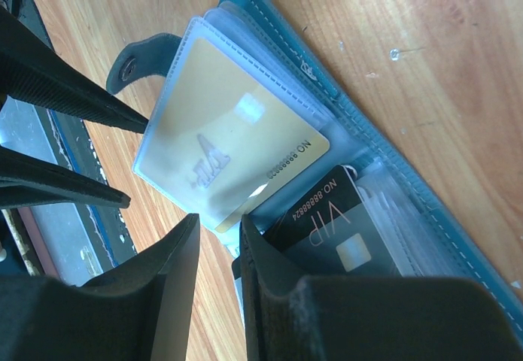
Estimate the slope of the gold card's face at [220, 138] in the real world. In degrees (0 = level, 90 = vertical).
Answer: 22 degrees
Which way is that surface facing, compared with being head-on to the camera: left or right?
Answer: Left
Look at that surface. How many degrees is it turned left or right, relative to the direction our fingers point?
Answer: Left by 28 degrees
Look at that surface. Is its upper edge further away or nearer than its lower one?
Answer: Nearer
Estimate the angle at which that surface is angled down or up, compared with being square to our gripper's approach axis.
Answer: Up by 7 degrees
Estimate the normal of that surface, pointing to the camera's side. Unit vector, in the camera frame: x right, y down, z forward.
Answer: x=-0.41, y=0.60, z=-0.69
